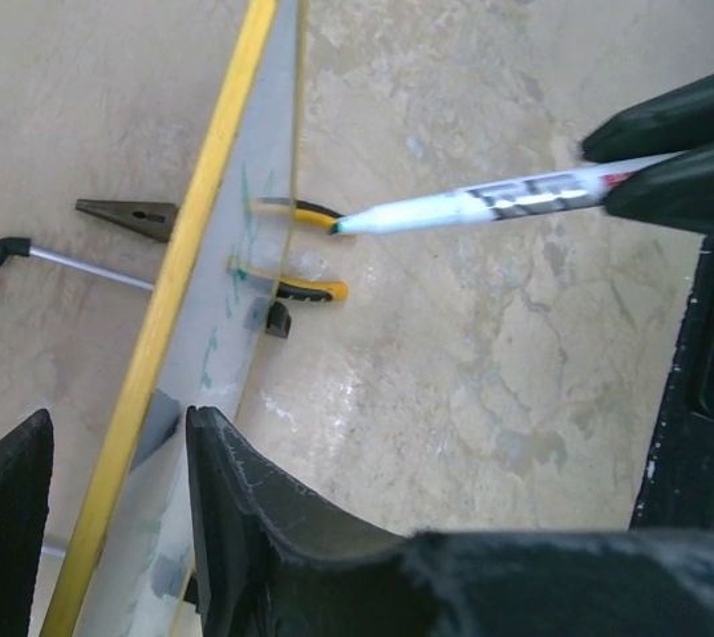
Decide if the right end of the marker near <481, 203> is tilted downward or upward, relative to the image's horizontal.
up
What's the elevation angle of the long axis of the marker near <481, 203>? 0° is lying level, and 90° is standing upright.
23°
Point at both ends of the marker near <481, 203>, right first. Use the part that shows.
<678, 169> and <330, 229>
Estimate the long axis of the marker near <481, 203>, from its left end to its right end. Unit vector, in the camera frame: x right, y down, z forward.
[0.99, -0.14, 0.05]
